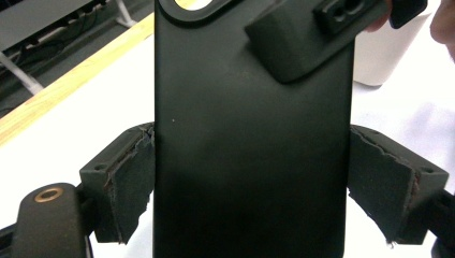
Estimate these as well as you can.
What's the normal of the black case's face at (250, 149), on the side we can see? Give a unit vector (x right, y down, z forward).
(-0.05, 0.13, -0.99)

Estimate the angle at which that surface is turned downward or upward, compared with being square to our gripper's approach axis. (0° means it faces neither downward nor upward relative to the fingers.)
10 deg up

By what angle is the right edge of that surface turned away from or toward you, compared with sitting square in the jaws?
3 deg toward

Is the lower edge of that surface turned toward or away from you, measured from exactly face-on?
away

